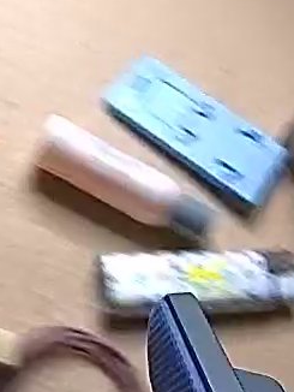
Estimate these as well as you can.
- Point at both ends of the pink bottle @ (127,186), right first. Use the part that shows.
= (216,233) and (37,139)
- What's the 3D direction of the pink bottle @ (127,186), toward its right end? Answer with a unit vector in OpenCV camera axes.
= x=0.87, y=0.46, z=0.19
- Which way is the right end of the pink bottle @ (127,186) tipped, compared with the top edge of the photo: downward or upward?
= down
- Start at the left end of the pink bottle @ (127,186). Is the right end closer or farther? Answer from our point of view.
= farther
